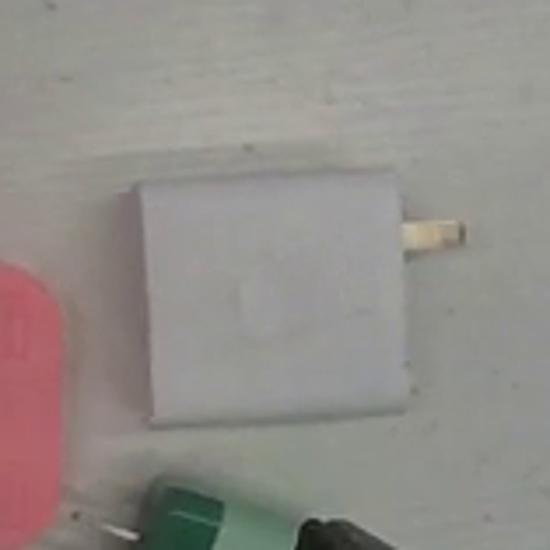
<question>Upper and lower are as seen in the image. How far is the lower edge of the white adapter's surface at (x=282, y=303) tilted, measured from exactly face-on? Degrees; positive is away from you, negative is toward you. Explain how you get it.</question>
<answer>Normal (right, down, forward): x=0.21, y=-0.01, z=-0.98
Result: 0</answer>
